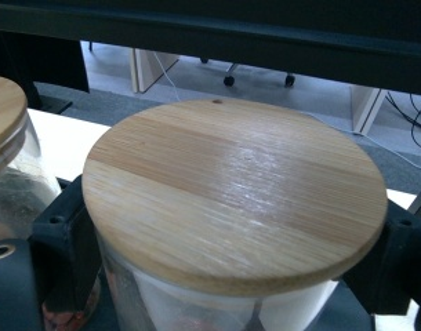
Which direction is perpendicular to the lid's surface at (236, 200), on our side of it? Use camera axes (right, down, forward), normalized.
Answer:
[0.06, -0.77, -0.64]
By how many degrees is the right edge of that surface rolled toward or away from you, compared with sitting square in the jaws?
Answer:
0°
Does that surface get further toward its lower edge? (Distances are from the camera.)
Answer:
no
